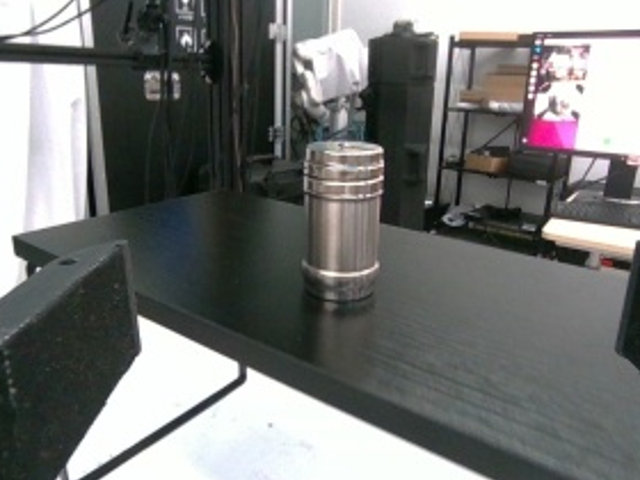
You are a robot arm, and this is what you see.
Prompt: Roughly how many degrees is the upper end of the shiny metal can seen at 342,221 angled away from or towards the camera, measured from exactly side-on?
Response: towards by 15 deg

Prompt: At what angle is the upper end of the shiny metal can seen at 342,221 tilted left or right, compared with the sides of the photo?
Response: right by 2 deg

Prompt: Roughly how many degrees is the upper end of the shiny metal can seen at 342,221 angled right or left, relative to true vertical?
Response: left by 1 deg

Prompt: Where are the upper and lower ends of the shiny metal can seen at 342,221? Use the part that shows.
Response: 344,141 and 339,301

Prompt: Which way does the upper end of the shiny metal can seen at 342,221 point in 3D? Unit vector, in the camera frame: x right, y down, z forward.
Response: (0.02, -0.96, -0.29)

